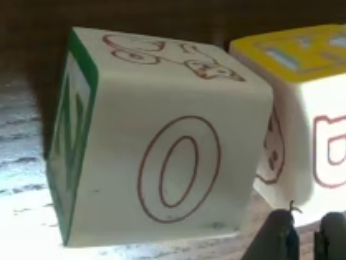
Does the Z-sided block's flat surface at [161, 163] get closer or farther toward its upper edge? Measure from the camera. Closer
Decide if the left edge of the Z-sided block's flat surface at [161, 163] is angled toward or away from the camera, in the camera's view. Toward the camera
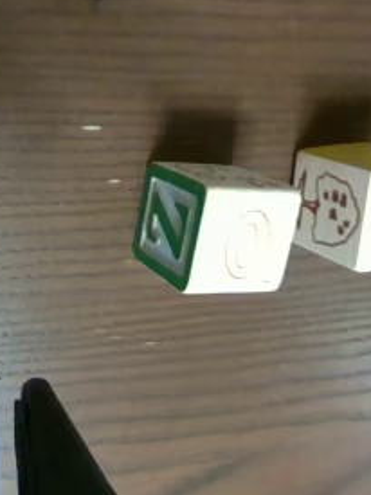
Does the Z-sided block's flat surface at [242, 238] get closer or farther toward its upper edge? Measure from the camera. Closer
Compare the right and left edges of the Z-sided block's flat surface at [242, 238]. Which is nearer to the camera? The left edge
